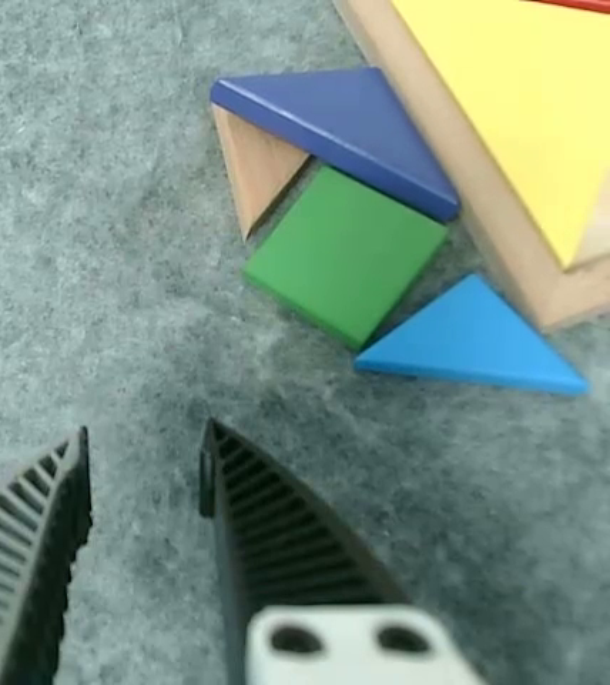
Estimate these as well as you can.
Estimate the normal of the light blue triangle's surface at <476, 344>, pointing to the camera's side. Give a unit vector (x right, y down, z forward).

x=0.08, y=-0.25, z=-0.97

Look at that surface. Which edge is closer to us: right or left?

left

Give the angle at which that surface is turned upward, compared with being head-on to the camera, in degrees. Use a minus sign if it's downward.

15

